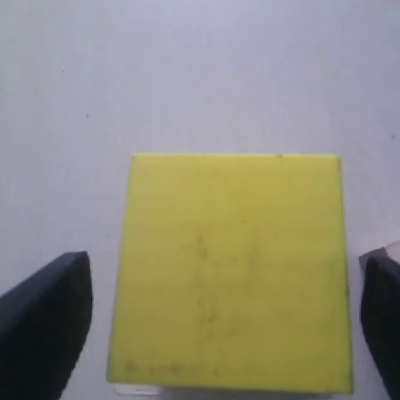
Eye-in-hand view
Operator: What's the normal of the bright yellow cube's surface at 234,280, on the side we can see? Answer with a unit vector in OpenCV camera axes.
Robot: [-0.13, -0.22, -0.97]
